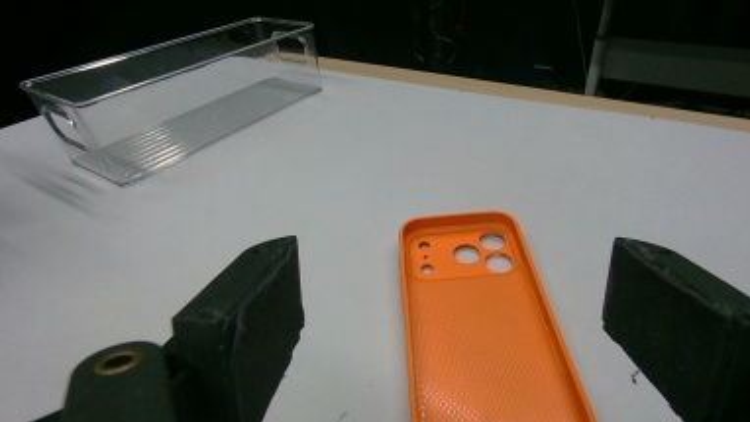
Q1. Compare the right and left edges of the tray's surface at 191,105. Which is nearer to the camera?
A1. Left

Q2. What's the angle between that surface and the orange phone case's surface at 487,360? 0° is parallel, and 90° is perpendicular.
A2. 82°

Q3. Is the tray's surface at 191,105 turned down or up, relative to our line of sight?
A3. Down

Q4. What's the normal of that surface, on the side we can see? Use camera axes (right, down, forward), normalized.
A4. x=0.81, y=0.37, z=-0.46

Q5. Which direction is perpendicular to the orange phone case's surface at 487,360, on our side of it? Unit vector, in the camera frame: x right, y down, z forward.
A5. x=-0.13, y=-0.80, z=-0.59

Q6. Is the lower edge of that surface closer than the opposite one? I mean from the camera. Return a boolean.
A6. True

